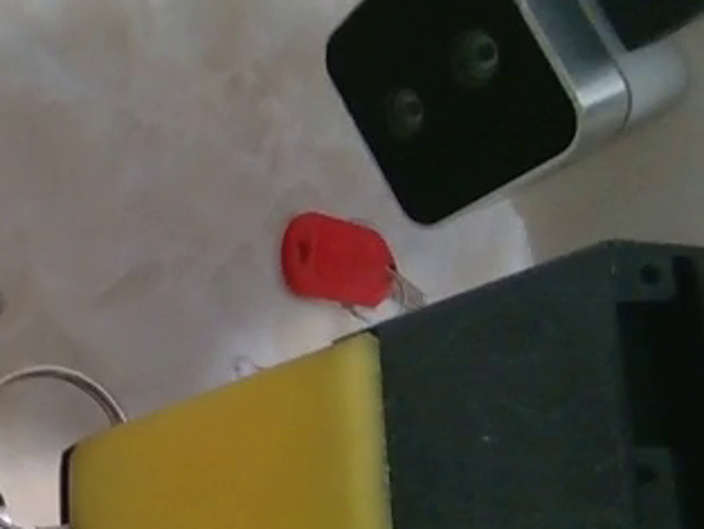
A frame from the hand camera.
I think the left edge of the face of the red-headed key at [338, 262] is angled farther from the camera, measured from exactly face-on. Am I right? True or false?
False
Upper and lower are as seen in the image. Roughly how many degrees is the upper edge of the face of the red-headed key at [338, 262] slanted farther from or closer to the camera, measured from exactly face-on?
5 deg farther
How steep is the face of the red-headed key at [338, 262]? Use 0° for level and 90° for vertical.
3 deg
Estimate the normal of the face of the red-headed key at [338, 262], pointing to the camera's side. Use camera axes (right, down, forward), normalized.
x=0.87, y=-0.04, z=-0.49
